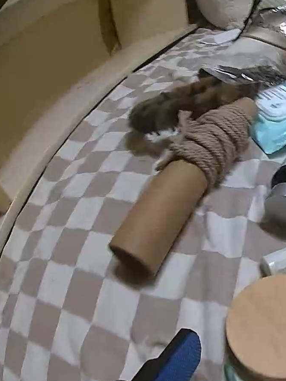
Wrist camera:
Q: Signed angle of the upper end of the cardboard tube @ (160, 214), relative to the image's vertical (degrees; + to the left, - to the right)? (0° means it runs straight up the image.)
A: -29
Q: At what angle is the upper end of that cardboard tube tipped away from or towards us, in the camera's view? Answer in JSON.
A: {"direction": "away", "degrees": 25}
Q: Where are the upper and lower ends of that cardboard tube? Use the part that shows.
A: (192, 163) and (132, 268)
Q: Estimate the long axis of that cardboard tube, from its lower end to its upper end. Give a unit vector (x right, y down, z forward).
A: (0.51, -0.74, 0.43)
